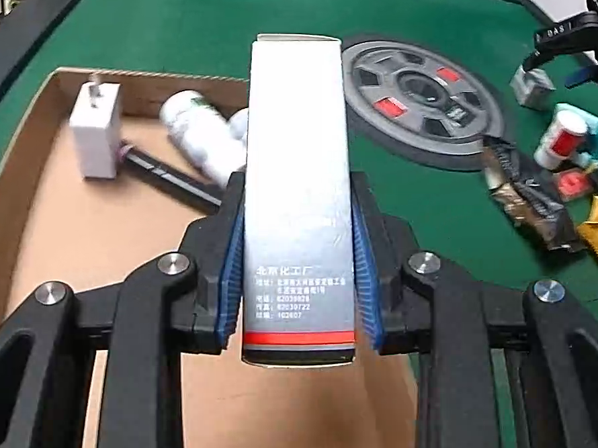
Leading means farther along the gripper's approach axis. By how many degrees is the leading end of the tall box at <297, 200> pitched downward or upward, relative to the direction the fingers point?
up by 42 degrees
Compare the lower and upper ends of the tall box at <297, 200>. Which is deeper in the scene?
upper
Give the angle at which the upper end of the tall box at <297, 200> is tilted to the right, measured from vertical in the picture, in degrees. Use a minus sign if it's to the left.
0
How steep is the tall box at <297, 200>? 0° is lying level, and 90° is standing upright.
23 degrees
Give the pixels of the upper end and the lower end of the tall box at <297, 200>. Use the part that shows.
<297, 34> and <298, 364>
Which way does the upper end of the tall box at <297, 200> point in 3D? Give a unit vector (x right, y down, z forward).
[0.00, -0.98, 0.21]
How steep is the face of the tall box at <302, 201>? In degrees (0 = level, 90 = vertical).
25 degrees
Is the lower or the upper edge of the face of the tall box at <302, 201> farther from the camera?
upper
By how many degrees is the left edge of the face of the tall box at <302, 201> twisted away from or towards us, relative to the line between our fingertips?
towards by 2 degrees
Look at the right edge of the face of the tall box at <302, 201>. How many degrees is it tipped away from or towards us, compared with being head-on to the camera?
away by 3 degrees
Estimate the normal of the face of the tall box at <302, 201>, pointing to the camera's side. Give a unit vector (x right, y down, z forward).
[0.05, -0.22, -0.97]
